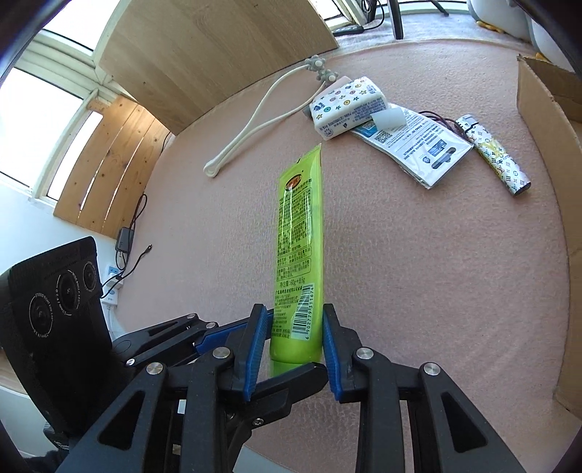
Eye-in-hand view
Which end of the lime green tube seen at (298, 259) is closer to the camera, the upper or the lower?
Lower
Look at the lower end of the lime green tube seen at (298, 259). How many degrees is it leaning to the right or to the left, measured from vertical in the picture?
Left by 2 deg
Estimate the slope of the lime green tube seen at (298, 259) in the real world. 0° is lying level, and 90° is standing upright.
1 deg
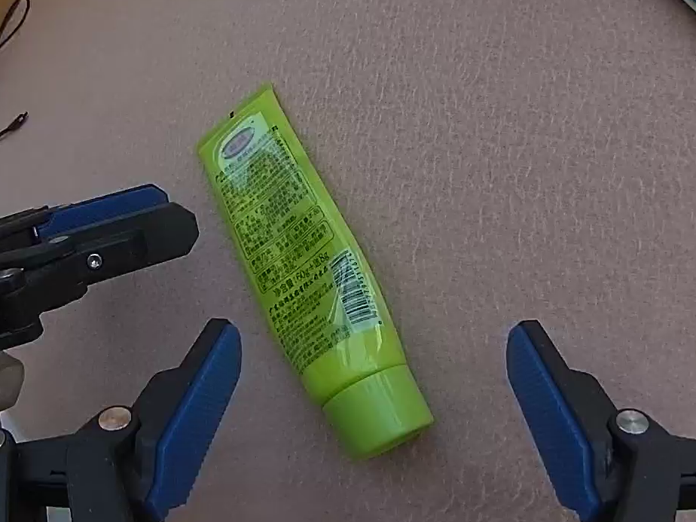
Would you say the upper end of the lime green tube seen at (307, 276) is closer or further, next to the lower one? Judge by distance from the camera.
Further
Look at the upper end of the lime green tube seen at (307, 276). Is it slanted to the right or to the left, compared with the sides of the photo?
Left
